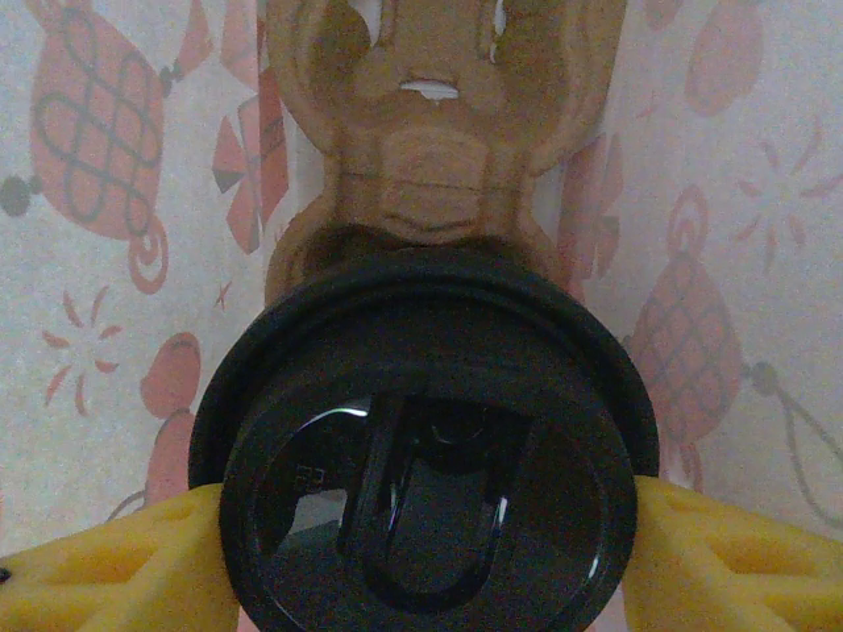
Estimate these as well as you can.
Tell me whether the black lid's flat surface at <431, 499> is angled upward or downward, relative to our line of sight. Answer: Down
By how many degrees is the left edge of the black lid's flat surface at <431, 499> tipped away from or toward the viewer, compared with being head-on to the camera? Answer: 3 degrees toward
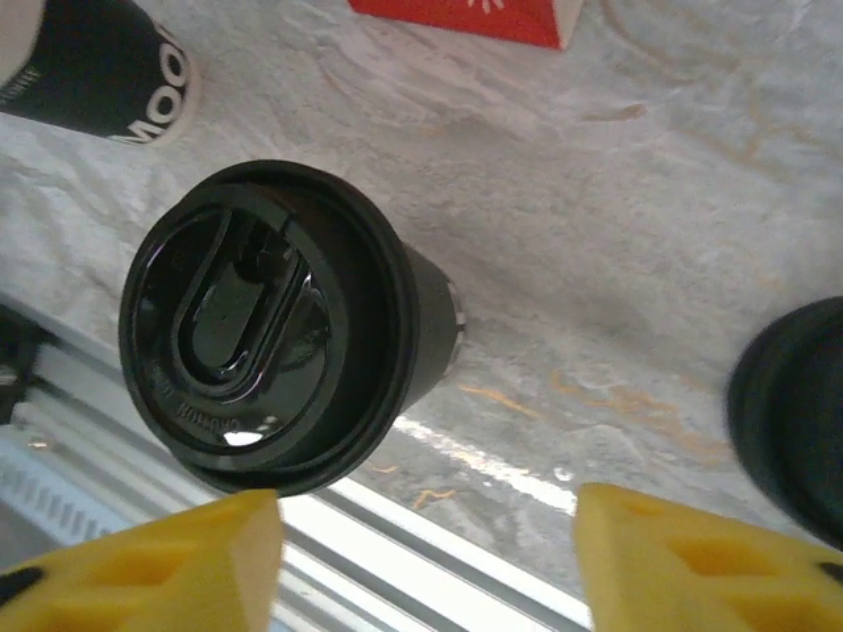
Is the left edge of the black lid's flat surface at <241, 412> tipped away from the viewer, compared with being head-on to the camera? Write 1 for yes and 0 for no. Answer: 1
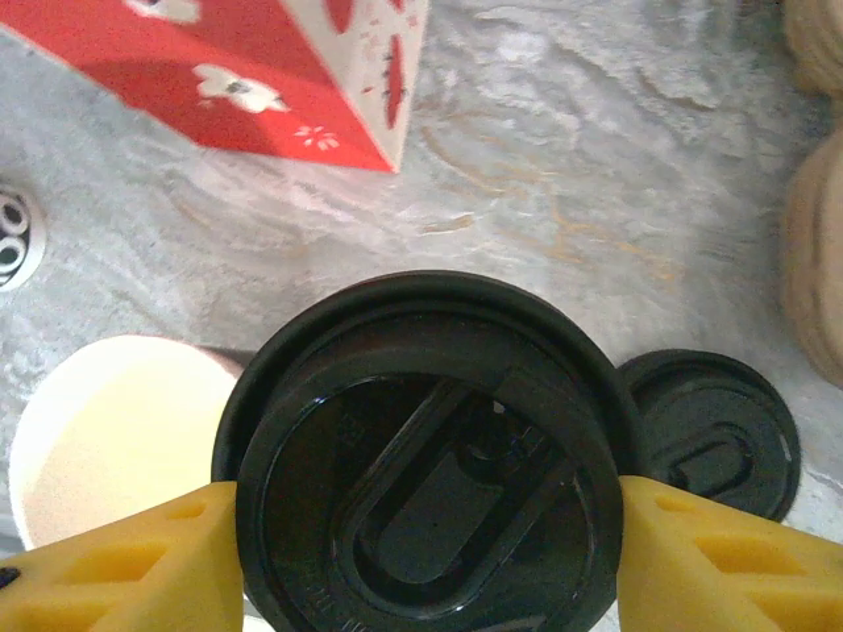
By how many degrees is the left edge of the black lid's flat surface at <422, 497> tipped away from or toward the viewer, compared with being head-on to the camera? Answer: 3 degrees away
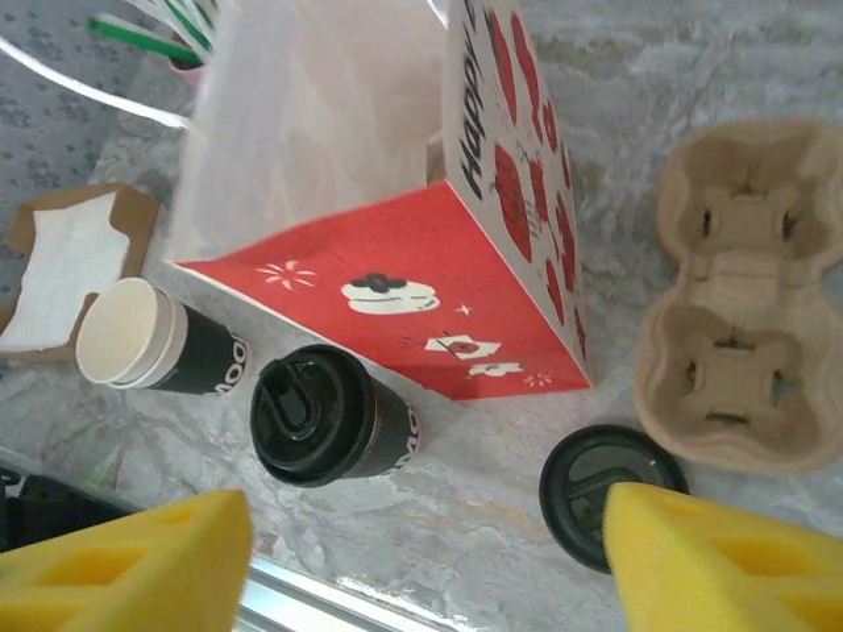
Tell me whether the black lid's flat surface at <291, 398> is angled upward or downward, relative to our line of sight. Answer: Up
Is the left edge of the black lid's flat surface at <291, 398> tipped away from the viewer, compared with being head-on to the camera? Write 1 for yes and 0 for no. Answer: 1
